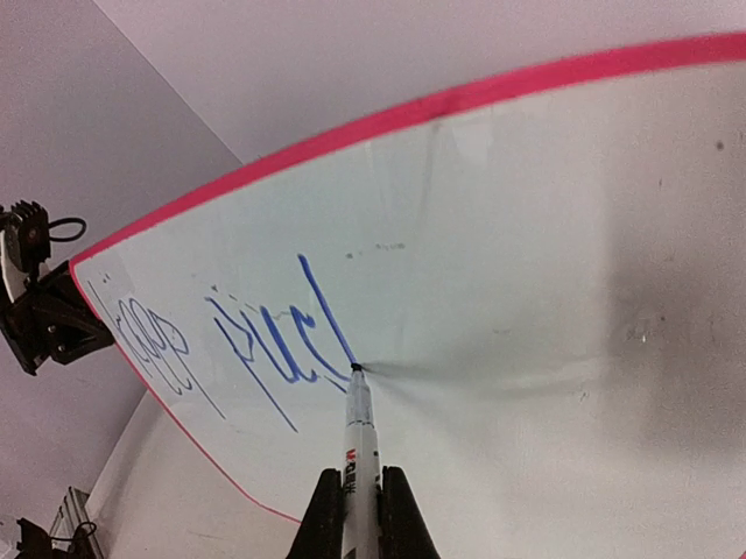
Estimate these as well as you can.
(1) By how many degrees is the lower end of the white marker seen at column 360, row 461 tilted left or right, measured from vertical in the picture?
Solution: 2 deg right.
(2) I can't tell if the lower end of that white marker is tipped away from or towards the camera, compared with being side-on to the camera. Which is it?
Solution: Towards.
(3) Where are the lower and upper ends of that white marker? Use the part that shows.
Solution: column 364, row 558 and column 357, row 363
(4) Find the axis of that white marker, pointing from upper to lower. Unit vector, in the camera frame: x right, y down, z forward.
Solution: (0.05, 0.15, -0.99)
